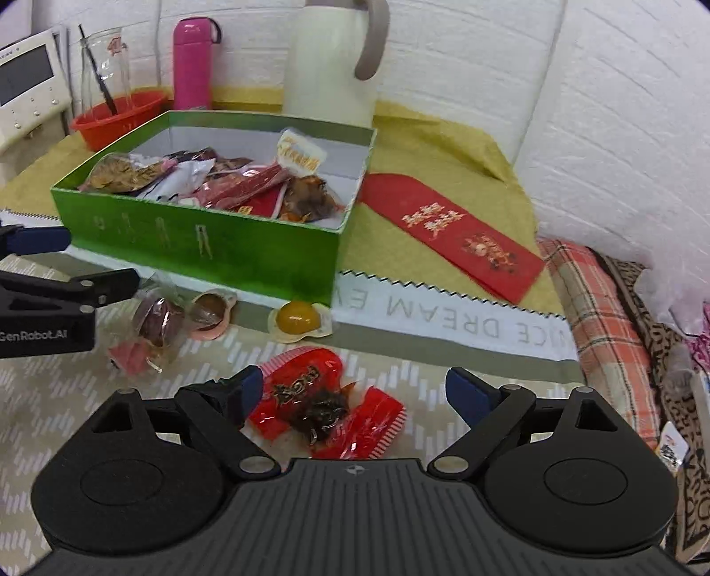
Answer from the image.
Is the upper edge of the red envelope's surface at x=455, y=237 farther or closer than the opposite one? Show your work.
Normal (right, down, forward): [0.12, -0.69, -0.71]
Result: Farther.
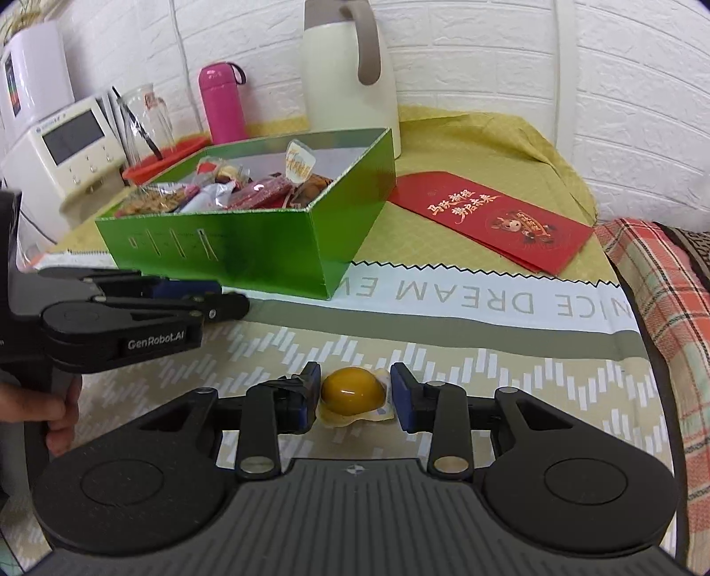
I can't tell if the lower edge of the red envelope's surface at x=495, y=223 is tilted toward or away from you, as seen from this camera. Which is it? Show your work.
Normal (right, down, forward): [-0.16, -0.76, -0.63]
Result: Toward.
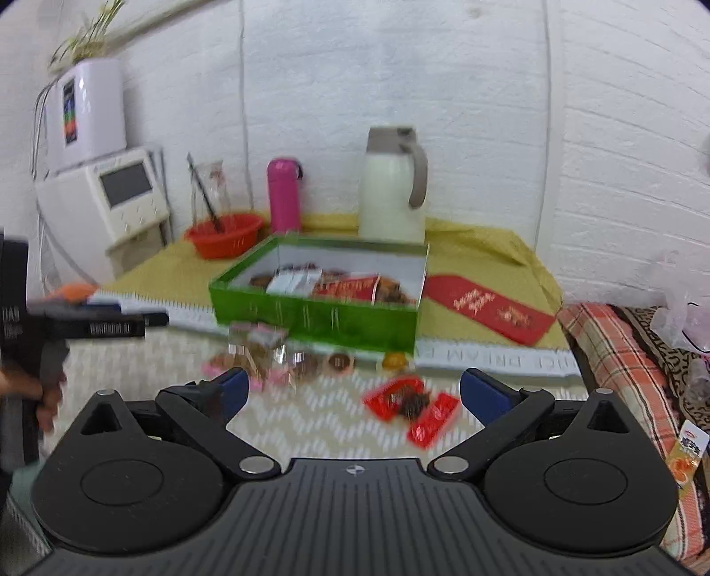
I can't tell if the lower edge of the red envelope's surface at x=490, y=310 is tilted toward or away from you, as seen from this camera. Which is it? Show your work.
Normal (right, down, forward): [-0.05, -0.88, -0.46]
Result: Toward.
